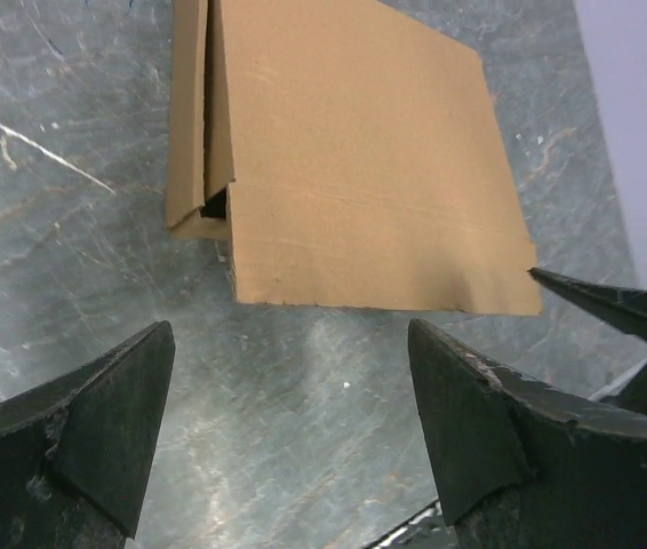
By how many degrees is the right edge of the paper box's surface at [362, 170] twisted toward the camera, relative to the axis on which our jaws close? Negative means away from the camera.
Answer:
-31
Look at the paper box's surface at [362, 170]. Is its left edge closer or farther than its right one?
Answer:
closer
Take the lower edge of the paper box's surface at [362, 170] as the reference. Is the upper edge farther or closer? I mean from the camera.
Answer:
farther
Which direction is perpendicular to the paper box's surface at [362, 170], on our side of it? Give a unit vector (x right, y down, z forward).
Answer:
(0.58, -0.29, -0.76)
